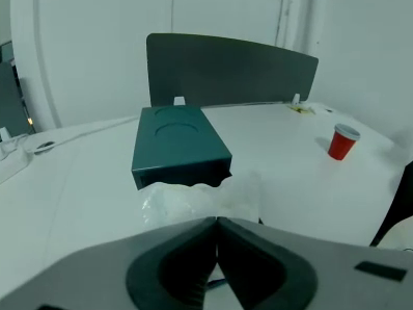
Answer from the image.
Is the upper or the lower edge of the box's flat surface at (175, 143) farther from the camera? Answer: the upper edge
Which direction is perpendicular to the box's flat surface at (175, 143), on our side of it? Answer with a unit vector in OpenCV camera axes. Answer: (0.05, -0.79, -0.62)
